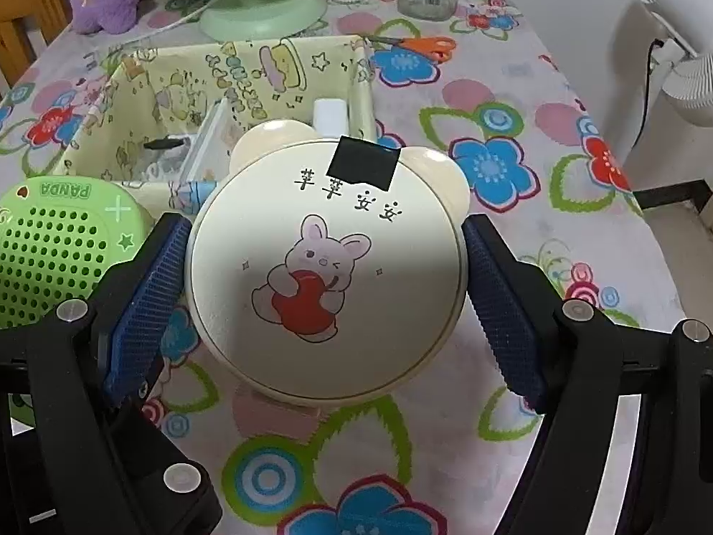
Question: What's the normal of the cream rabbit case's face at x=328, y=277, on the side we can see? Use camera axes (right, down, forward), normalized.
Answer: (-0.01, -0.20, -0.98)

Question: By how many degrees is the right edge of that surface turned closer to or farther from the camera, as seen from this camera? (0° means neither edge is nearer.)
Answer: closer by 4 deg

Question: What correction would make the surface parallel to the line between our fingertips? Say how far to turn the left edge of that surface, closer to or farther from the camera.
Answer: turn it closer to the camera by 5 deg

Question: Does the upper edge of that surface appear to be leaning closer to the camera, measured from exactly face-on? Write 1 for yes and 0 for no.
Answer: 0

